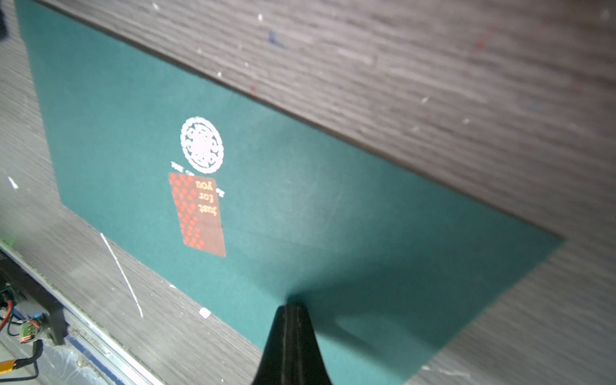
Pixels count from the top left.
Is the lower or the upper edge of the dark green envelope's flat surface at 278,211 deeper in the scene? the lower edge
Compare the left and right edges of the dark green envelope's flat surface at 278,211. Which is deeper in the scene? the left edge
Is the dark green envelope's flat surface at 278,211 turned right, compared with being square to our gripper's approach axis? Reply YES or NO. NO
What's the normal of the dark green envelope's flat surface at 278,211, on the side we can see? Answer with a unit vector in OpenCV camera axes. x=-0.33, y=0.35, z=-0.88
